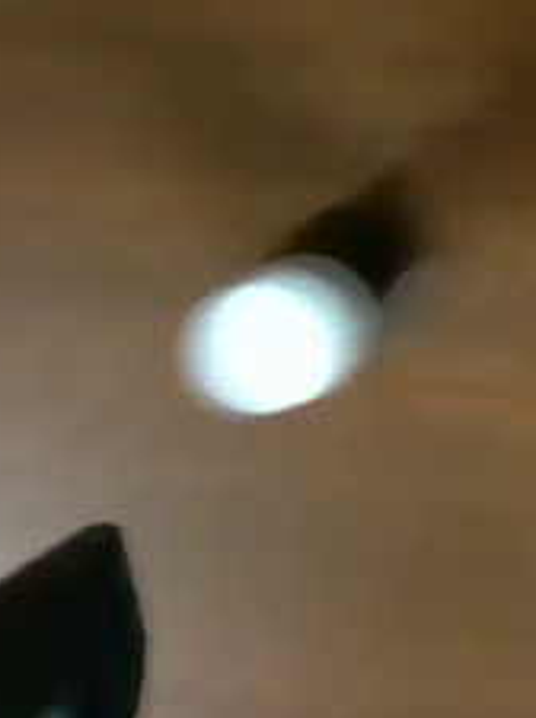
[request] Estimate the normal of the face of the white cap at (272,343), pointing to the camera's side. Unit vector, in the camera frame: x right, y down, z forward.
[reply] (-0.30, 0.25, -0.92)
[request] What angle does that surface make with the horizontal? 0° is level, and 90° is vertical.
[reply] 1 deg
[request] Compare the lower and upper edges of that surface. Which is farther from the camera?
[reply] the lower edge
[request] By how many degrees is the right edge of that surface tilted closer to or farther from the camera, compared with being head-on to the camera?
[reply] 18 deg closer to the camera
